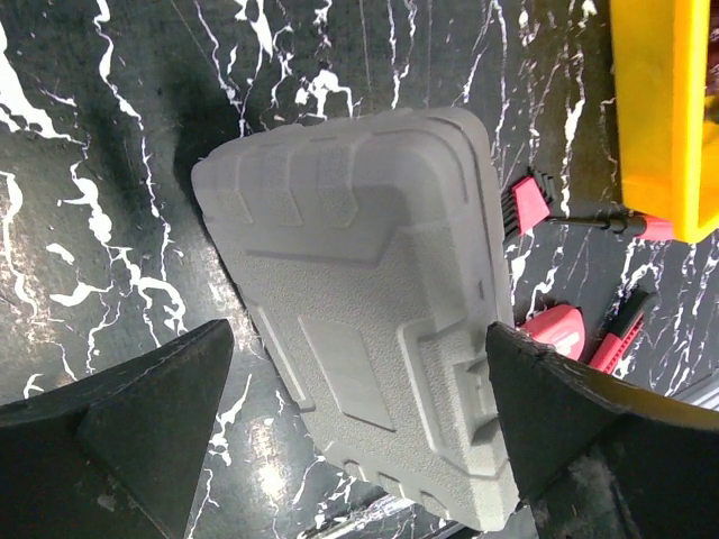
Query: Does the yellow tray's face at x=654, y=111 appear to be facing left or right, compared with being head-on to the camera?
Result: Left.
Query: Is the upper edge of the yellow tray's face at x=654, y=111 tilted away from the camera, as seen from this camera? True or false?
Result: False.
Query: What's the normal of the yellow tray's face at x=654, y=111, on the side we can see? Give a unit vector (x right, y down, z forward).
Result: [-0.89, 0.45, -0.06]
